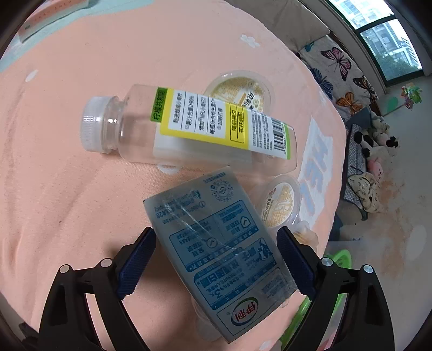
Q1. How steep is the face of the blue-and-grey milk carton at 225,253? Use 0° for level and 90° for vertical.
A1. 17°

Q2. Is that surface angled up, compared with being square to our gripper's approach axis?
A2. yep

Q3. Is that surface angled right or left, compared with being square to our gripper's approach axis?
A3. right

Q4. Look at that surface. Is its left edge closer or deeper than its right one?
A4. closer

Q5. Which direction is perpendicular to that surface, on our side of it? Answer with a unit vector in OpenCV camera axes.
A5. x=0.29, y=-0.42, z=-0.86

